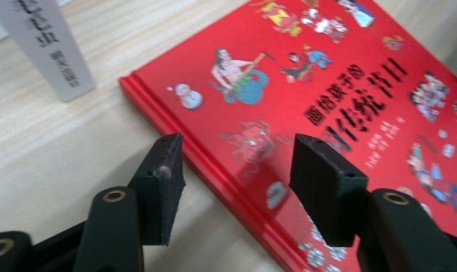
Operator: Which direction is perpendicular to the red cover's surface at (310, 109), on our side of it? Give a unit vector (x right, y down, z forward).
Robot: [0.26, -0.32, -0.91]
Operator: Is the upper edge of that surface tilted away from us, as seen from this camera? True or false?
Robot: True.
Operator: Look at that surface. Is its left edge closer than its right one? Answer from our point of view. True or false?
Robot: True.
